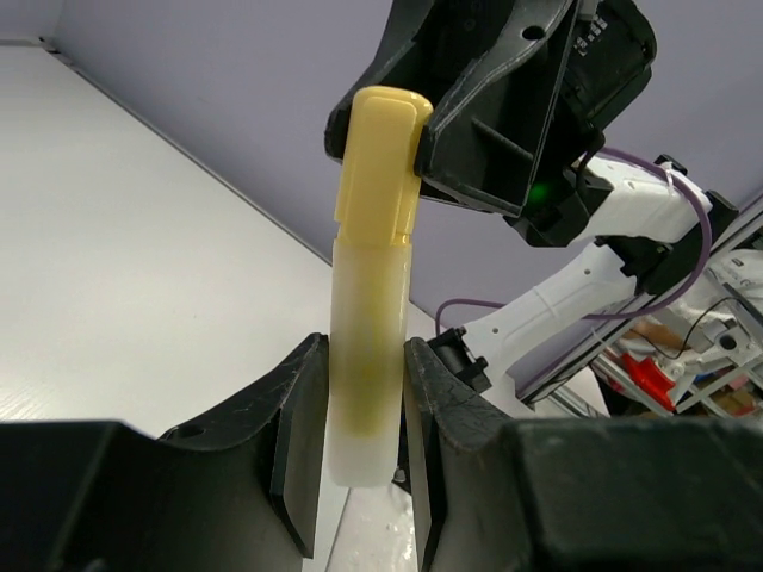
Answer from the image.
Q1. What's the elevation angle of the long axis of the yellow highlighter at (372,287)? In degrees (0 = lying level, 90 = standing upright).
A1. 51 deg.

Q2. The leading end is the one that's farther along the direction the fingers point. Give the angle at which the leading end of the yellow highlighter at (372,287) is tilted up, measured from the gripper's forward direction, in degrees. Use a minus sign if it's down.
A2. 48

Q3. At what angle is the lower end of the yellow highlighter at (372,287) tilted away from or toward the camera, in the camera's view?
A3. Away by 10 deg.

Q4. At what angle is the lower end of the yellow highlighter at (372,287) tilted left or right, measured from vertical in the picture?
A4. Left by 4 deg.

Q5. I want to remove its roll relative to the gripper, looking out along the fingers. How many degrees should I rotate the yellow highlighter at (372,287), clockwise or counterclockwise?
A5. Turn it counterclockwise by 6 deg.

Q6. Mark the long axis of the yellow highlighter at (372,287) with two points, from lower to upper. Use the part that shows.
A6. (358,487) and (385,87)

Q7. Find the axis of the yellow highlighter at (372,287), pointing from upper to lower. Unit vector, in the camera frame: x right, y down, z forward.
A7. (-0.07, 0.99, 0.15)

